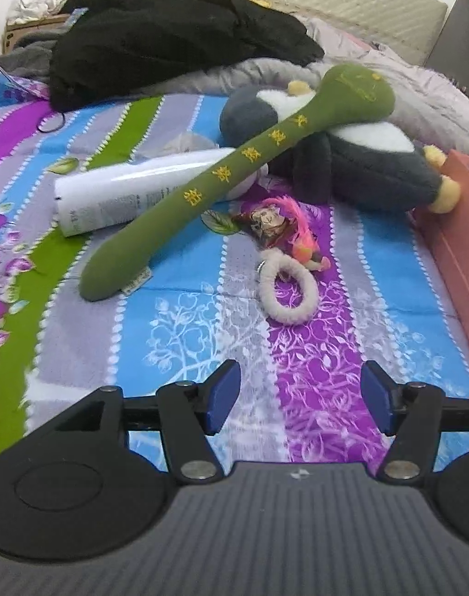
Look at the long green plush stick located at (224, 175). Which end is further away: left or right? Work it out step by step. Ends: right (384, 78); left (81, 295)
Axis, left to right (right, down, forward): [0.70, -0.67, 0.25]
Result: Right
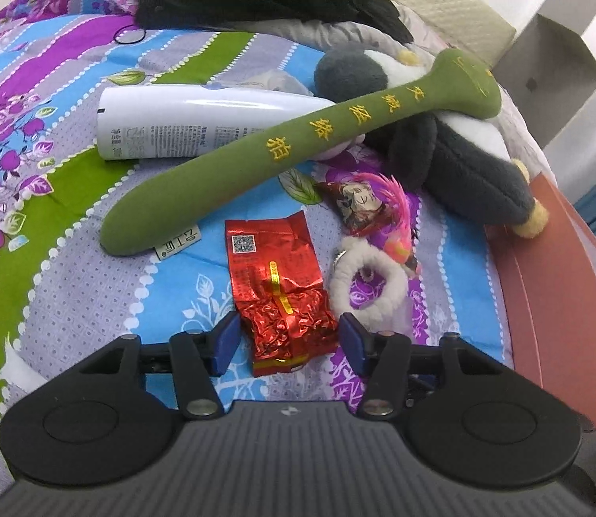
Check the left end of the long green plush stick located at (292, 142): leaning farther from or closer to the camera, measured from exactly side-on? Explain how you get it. Ends: left (102, 246); right (494, 73)
Axis, right to left (right, down, forward): [-0.81, 0.51, -0.29]
Result: Closer
